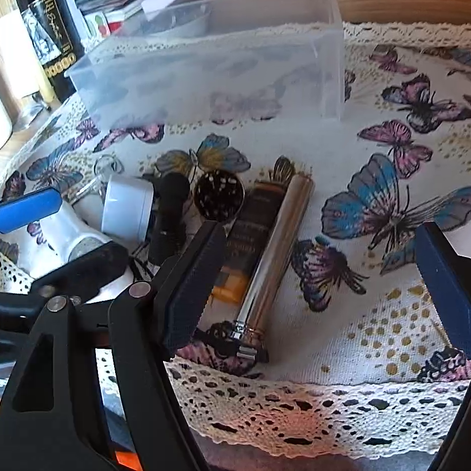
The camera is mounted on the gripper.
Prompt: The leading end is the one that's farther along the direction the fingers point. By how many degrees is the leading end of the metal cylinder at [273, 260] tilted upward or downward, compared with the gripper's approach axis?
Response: 26 deg up

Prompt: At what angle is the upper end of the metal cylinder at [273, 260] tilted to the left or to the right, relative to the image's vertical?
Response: 21 deg right

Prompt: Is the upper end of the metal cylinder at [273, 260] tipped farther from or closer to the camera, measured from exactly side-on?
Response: farther

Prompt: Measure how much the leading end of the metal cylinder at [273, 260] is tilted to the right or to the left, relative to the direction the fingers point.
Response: 15 deg right

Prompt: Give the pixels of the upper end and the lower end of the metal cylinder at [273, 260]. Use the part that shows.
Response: [305, 176] and [242, 344]

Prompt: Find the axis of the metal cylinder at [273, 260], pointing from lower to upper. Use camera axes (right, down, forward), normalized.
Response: (0.40, -0.80, 0.45)

